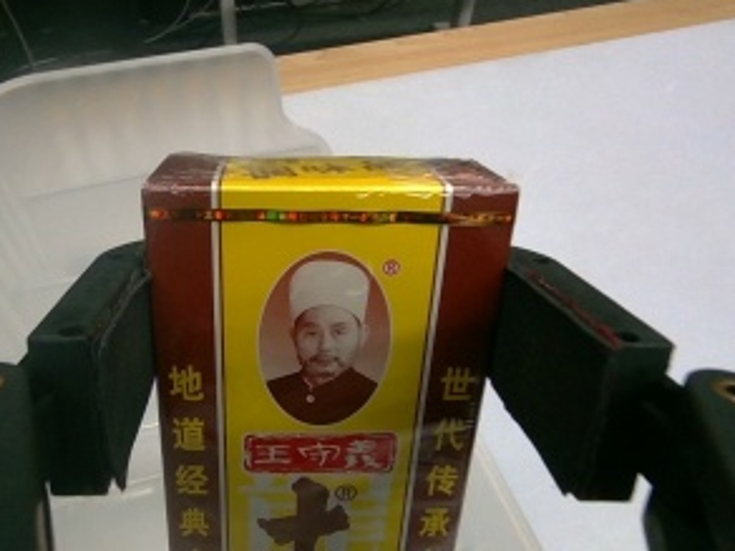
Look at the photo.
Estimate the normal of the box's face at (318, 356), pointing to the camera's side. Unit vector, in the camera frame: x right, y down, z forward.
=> (0.17, 0.30, -0.94)
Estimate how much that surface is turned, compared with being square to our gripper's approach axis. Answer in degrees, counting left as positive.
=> 0
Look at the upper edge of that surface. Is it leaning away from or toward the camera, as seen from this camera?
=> Toward
